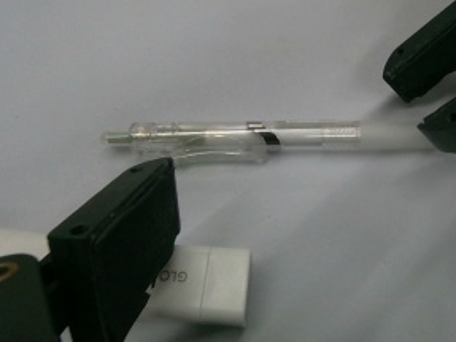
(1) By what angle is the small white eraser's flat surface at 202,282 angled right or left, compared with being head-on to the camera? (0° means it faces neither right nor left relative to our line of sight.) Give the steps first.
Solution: Normal (right, down, forward): x=-0.10, y=-0.44, z=-0.89
Result: 10 degrees left.
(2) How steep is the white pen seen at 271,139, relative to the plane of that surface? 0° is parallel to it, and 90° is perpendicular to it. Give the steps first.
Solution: Ends: left 102,145; right 432,134
Axis, right to left (right, down, forward): x=-0.99, y=0.04, z=0.10
Other normal: x=-0.10, y=-0.44, z=-0.89
Result: 0 degrees.
